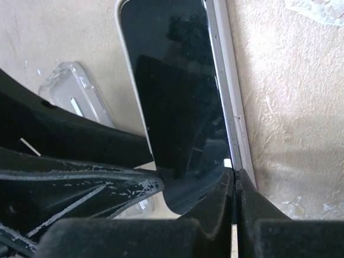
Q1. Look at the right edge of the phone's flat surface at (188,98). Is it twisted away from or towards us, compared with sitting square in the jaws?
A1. Towards us

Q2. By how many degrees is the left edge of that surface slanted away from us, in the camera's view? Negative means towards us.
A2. 36

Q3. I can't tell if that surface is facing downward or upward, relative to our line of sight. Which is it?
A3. Downward

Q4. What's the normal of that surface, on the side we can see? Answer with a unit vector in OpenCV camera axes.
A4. [-0.62, 0.25, -0.75]

